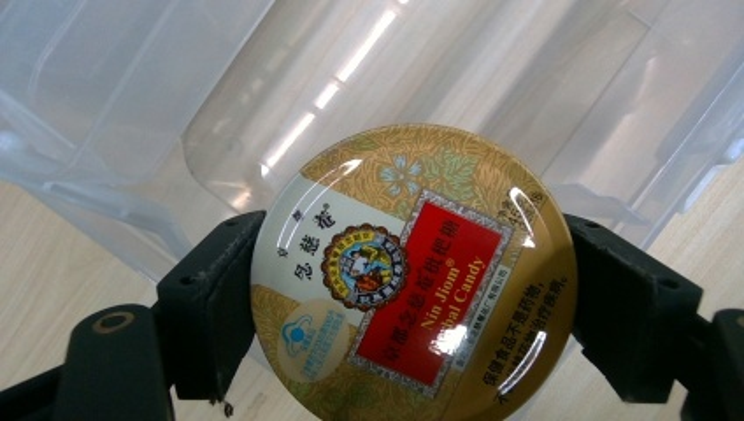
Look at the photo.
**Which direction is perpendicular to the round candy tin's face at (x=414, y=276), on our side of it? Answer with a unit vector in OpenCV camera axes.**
[-0.03, 0.05, -1.00]

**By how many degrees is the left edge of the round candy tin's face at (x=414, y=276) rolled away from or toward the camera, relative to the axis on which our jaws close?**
away from the camera by 2°

